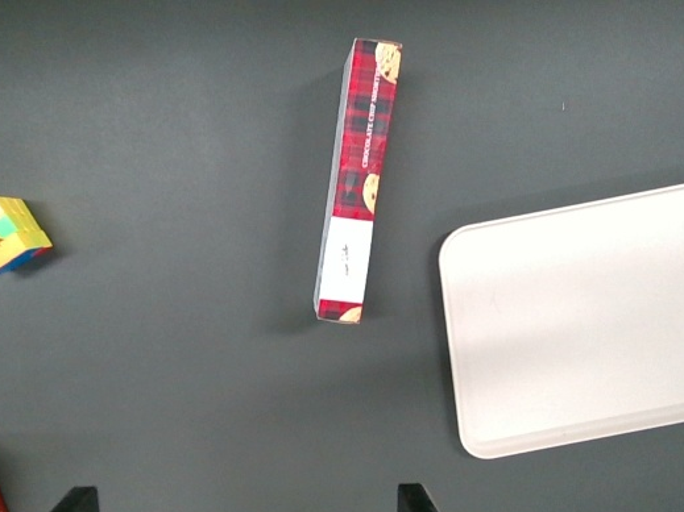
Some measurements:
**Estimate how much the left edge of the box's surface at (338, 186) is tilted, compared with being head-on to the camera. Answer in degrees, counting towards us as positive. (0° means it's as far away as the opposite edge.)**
7

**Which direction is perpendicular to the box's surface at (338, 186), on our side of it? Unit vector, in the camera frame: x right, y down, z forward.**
[0.13, 0.10, -0.99]

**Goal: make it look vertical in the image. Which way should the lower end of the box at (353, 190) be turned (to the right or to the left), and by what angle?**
turn it right by 8 degrees

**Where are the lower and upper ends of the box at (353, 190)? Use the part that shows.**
(335, 321) and (374, 40)

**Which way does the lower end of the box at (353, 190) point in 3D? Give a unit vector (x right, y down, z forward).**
[-0.13, 0.99, 0.08]

